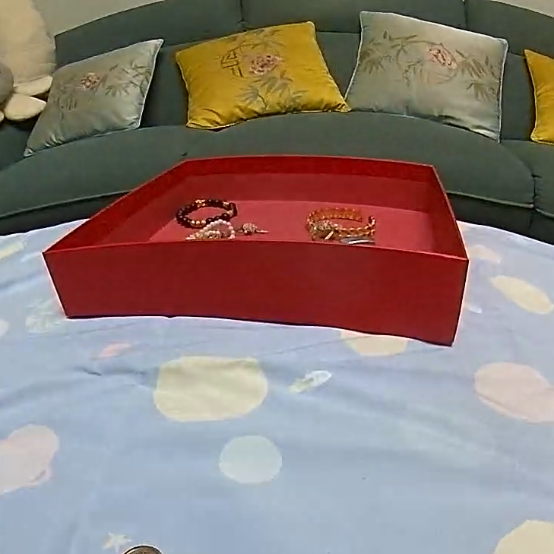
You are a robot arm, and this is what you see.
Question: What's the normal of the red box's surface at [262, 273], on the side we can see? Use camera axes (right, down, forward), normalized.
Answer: (-0.22, 0.46, -0.86)

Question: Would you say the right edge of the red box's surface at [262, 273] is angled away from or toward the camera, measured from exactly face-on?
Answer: toward the camera

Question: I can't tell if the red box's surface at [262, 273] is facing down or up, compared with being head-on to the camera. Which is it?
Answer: down

